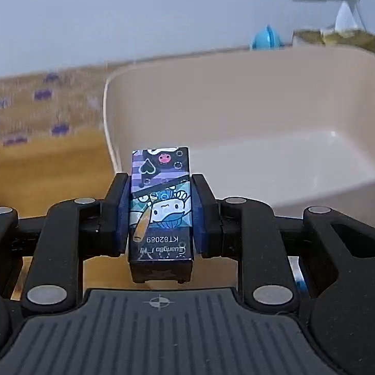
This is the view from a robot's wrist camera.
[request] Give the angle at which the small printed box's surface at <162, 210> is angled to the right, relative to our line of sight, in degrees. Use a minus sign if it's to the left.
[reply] -4
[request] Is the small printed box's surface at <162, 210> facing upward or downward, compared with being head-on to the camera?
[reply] Upward
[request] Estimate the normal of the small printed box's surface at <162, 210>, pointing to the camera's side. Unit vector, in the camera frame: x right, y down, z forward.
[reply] [-0.02, -0.61, -0.79]
